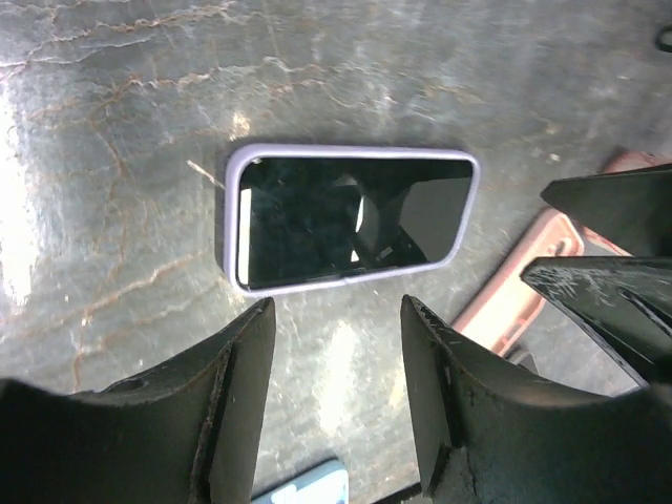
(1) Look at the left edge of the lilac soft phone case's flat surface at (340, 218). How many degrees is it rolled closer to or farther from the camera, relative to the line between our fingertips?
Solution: closer by 29 degrees
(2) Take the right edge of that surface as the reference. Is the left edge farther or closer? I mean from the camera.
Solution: closer
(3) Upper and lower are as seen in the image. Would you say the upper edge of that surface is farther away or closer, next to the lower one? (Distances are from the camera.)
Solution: closer
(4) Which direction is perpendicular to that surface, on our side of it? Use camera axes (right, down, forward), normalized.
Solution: [0.47, 0.44, -0.76]
